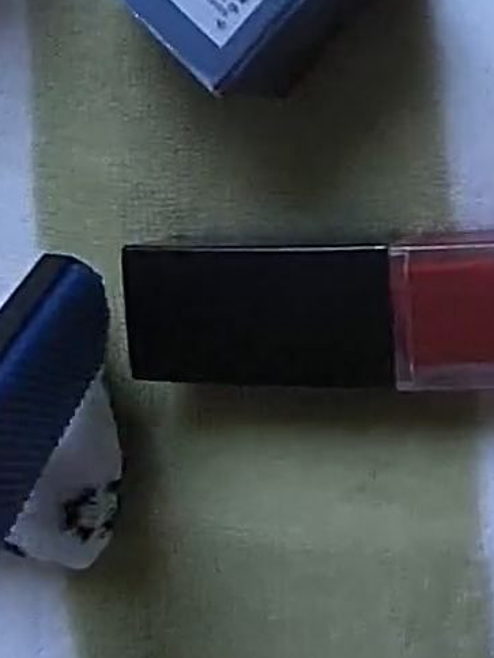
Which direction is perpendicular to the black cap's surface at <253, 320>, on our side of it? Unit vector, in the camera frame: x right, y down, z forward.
x=-0.33, y=0.28, z=-0.90
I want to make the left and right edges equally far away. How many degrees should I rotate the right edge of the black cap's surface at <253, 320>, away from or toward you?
Turn it 20 deg away from me
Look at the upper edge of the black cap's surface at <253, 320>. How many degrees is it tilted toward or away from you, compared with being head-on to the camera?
16 deg toward
